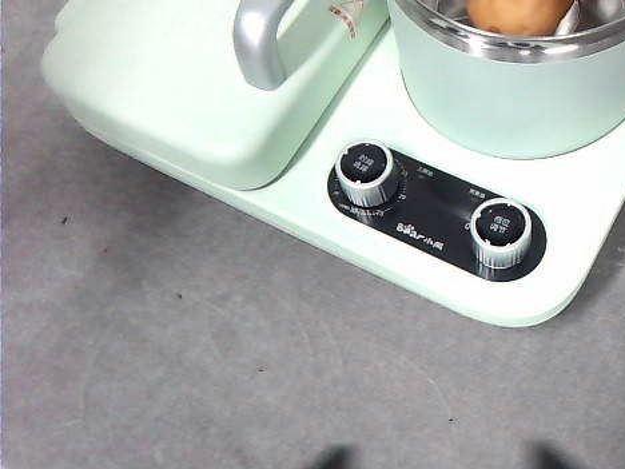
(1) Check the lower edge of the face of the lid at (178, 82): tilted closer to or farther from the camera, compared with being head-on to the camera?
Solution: closer to the camera
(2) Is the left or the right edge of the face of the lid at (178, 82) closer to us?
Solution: the right edge
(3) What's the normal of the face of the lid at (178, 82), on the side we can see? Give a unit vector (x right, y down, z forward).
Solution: [-0.29, -0.45, -0.85]
